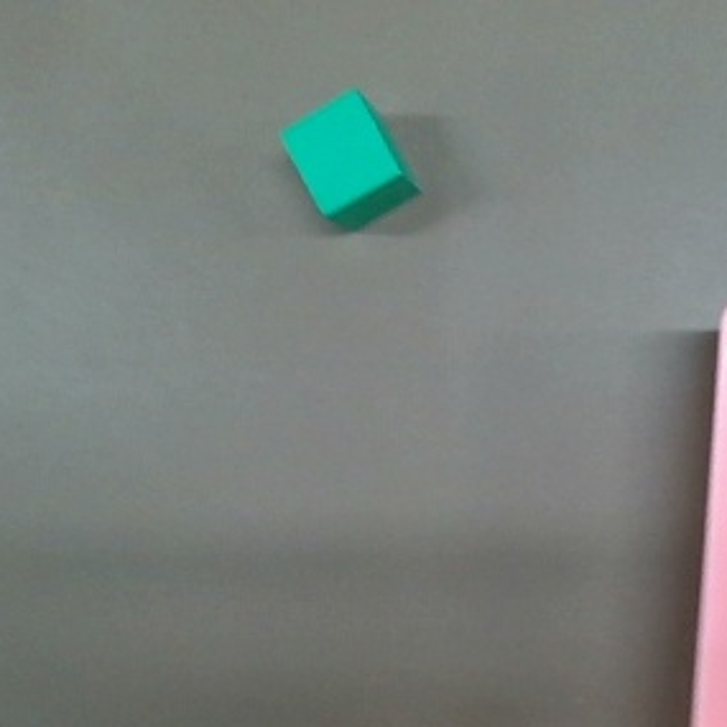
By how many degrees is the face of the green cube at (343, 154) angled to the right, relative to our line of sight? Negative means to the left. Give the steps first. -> Normal (right, down, forward): x=-0.31, y=-0.02, z=-0.95
Result: -19
